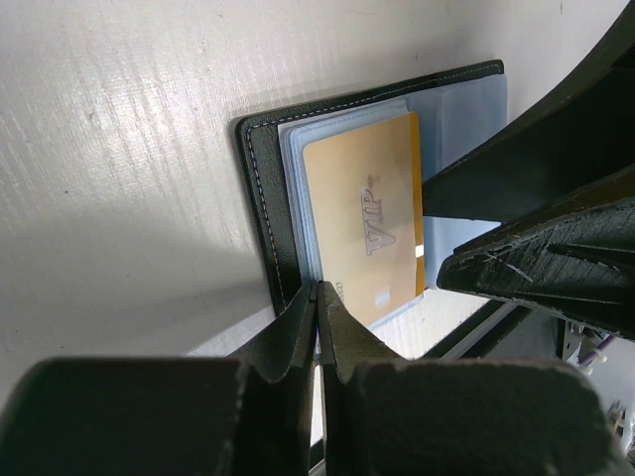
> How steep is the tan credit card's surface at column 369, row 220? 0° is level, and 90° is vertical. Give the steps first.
Normal (right, down, forward): (0.54, 0.22, -0.81)
Up: (0.62, 0.20, -0.76)
Result: 5 deg
